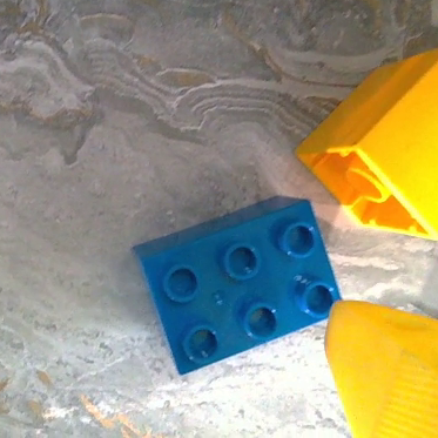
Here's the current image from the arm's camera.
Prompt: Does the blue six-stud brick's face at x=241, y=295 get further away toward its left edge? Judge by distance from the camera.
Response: no

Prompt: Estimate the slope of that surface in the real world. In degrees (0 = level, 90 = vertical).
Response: 2 degrees

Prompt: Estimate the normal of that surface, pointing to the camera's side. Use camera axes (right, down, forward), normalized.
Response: x=0.31, y=0.07, z=-0.95

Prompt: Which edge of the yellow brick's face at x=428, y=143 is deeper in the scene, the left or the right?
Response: the right edge

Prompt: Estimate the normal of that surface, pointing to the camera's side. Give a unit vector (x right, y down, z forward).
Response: x=0.30, y=0.10, z=-0.95

